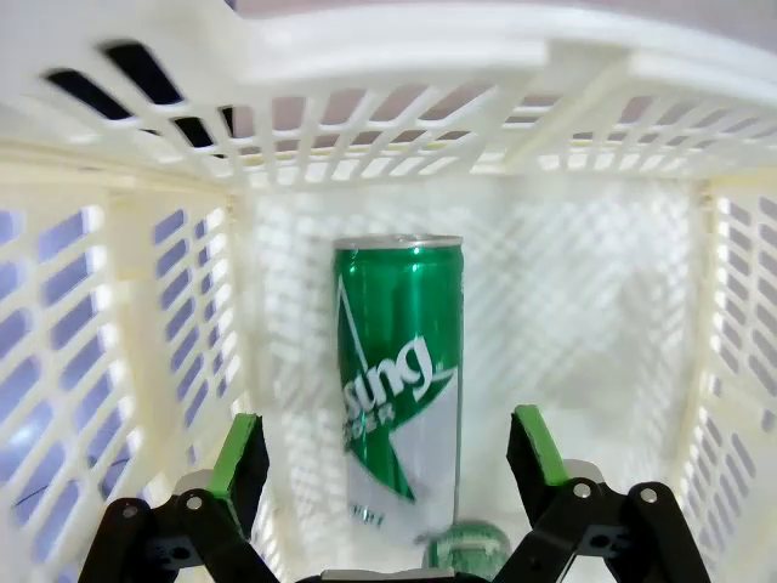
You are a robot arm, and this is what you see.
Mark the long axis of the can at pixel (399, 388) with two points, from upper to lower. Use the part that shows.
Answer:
(392, 235) and (405, 541)
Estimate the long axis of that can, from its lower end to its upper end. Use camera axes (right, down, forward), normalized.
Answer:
x=-0.05, y=-0.98, z=-0.18
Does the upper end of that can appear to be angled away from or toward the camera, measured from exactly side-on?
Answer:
Toward.
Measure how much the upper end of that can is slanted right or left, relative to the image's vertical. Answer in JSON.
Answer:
{"direction": "left", "degrees": 2}
